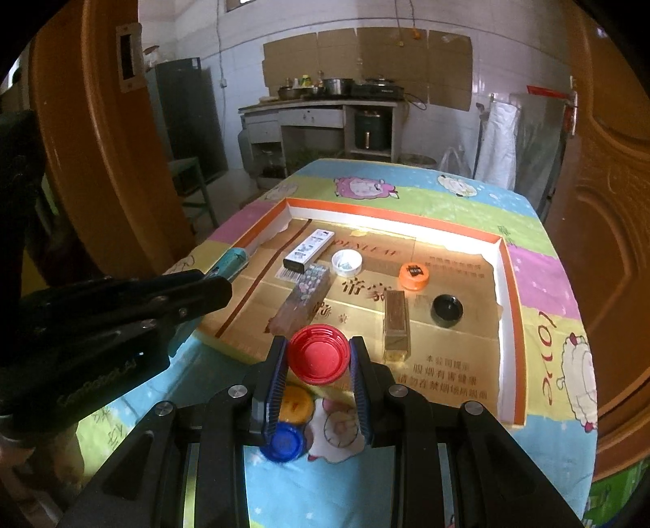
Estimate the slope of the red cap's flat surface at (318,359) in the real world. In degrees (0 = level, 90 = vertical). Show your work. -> Normal (right, down, forward): x=-0.06, y=-0.56, z=-0.82
Up: x=-0.08, y=-0.75, z=-0.66
Result: 14 degrees
